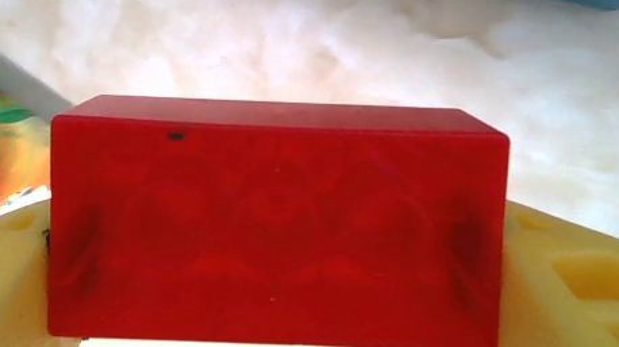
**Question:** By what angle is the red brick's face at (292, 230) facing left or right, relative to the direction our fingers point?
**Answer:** 2° left.

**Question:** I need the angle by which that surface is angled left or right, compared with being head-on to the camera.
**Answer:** 1° right.

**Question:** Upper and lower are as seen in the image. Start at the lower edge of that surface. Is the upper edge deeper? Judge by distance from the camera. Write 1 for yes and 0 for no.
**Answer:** 0

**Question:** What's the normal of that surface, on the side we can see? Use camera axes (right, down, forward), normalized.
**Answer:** x=0.04, y=0.27, z=-0.96

